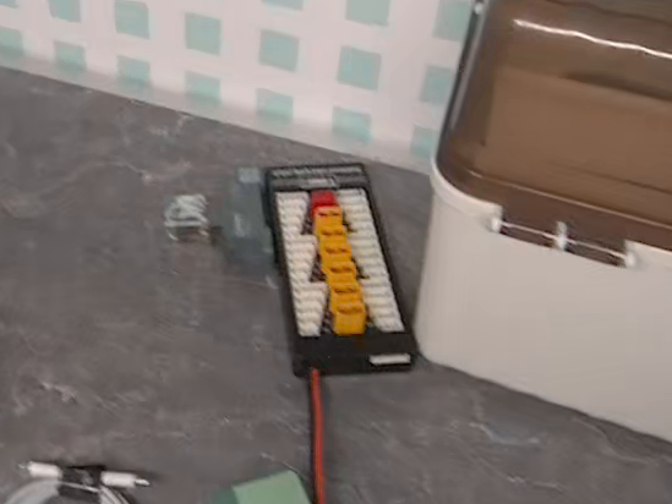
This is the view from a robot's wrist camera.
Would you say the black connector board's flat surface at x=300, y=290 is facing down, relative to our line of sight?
No
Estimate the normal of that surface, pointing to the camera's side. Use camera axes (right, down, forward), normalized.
[0.09, -0.66, -0.75]
